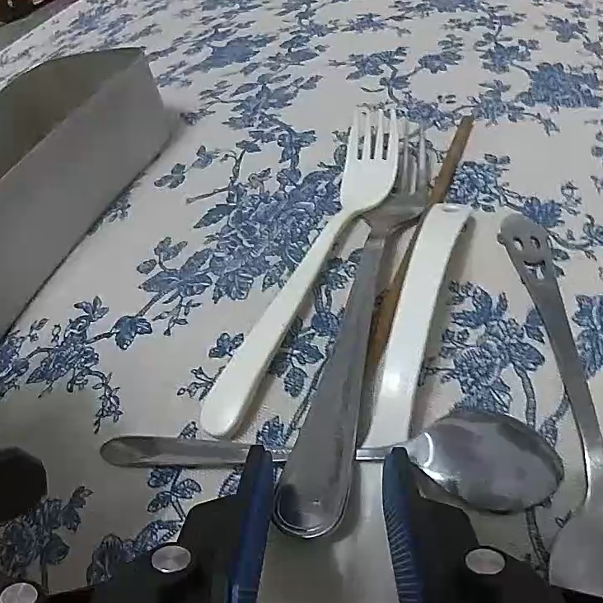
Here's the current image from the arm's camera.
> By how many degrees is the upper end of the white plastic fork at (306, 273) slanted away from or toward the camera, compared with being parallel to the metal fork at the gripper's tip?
toward the camera by 7 deg
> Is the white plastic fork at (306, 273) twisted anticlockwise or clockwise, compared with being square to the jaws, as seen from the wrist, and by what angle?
clockwise by 34 deg
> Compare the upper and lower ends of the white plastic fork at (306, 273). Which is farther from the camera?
the upper end
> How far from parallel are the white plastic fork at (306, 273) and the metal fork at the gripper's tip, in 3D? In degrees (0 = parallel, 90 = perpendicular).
9 deg
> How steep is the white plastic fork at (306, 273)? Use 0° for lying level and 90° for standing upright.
2 deg
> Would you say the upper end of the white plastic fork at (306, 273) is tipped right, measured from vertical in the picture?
yes
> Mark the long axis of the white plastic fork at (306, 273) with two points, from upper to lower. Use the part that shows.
(407, 116) and (209, 433)
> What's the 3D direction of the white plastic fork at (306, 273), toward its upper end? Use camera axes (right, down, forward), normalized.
x=0.43, y=-0.72, z=0.54
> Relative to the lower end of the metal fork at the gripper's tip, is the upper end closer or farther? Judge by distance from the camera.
farther
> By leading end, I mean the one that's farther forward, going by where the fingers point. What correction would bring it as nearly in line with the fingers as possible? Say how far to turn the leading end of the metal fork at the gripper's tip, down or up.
turn it down by 37 deg
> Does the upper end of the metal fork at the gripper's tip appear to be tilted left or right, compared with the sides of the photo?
right
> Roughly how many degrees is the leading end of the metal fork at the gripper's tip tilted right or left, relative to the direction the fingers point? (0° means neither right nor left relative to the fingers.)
right by 19 deg
